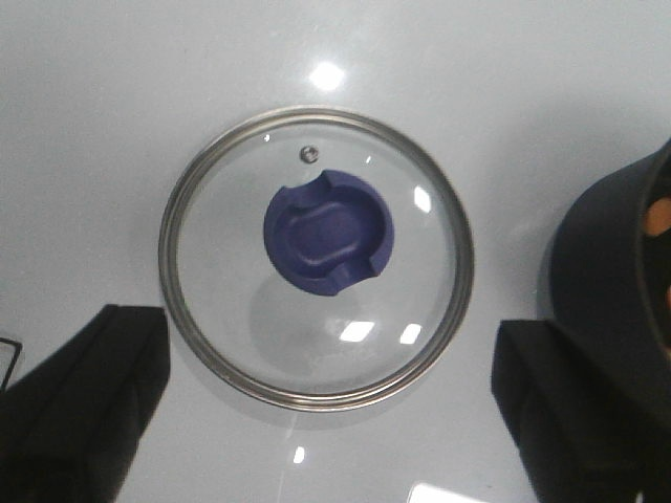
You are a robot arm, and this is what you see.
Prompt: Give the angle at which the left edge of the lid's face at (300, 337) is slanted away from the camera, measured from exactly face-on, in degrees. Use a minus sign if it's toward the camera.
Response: -3

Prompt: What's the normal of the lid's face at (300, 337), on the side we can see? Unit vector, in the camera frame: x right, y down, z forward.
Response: x=0.12, y=-0.18, z=-0.98

